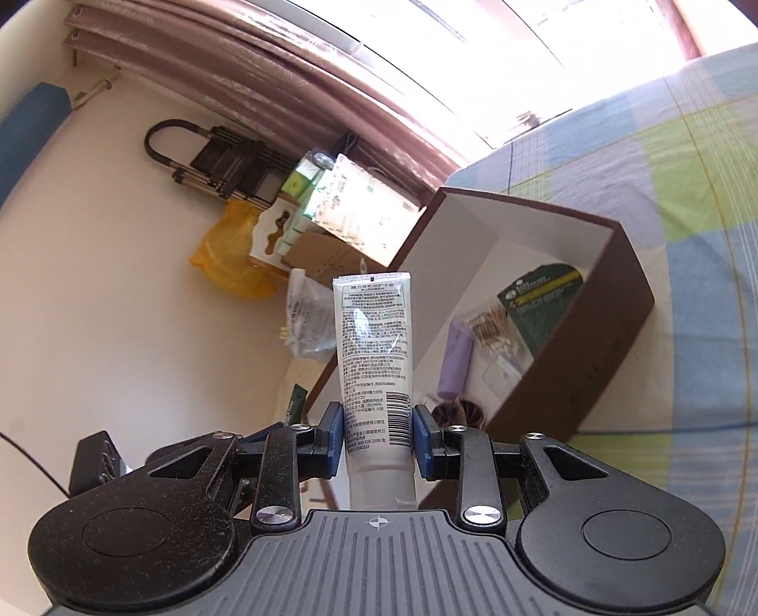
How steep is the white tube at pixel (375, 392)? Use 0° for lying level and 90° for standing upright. 17°
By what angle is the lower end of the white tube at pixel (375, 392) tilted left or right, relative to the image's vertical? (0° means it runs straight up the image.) right by 3°
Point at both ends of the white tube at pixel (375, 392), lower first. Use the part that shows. (382, 510) and (369, 274)
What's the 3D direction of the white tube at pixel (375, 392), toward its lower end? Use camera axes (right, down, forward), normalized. (0.06, 0.95, -0.29)
